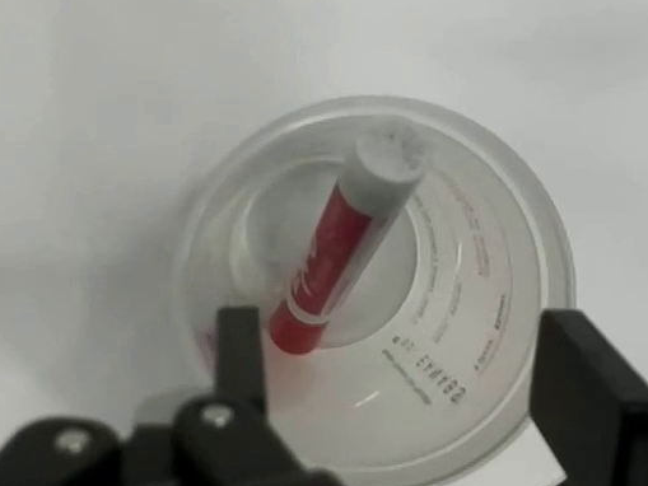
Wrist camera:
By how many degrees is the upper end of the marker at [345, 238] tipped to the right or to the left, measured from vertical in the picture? 29 degrees to the right
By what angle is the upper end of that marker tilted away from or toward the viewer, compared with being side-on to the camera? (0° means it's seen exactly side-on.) 60 degrees toward the viewer
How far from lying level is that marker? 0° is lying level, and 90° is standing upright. 56 degrees
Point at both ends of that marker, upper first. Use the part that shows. [410, 122] and [282, 350]
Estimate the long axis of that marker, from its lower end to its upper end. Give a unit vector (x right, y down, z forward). [0.24, -0.46, -0.86]
